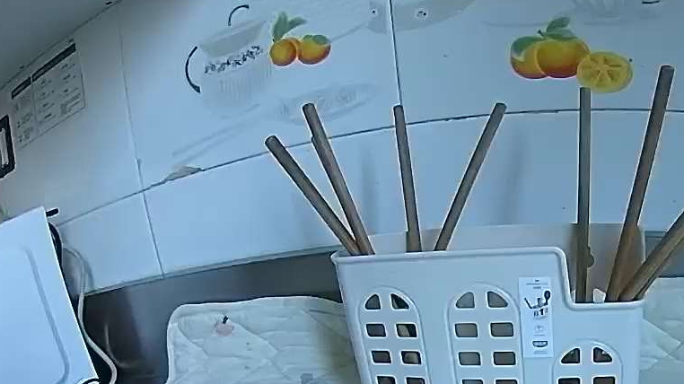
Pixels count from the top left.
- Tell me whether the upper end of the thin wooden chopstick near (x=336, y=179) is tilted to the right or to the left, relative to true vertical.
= to the left
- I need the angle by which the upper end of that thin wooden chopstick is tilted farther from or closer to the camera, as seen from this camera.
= farther from the camera by 3°
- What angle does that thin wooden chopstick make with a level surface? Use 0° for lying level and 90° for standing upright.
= 75°
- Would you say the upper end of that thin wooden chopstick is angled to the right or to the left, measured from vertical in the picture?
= to the left
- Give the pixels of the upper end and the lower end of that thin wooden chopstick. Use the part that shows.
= (x=305, y=103) and (x=369, y=255)
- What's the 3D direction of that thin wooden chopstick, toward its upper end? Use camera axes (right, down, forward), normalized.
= [-0.40, -0.92, 0.03]
